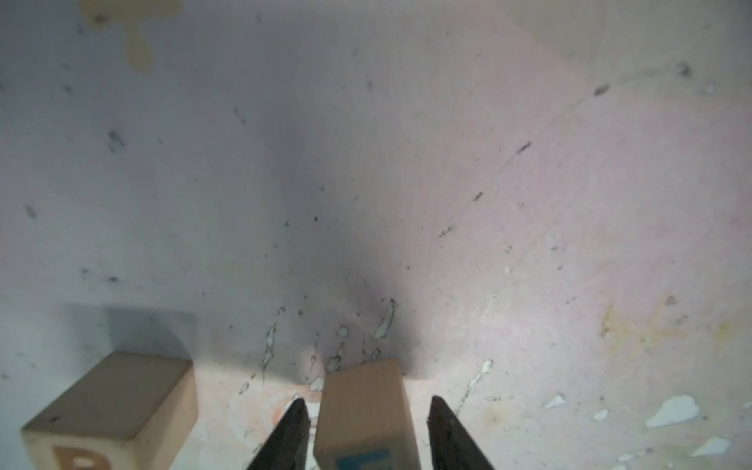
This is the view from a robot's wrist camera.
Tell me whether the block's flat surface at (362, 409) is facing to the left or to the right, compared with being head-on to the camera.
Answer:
Left
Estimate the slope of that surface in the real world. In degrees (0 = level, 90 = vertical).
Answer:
89°
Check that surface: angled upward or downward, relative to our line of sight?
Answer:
Up
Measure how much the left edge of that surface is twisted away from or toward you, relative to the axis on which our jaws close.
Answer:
14° away
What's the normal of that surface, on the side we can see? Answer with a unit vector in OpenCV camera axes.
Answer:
(-0.23, -0.92, -0.31)
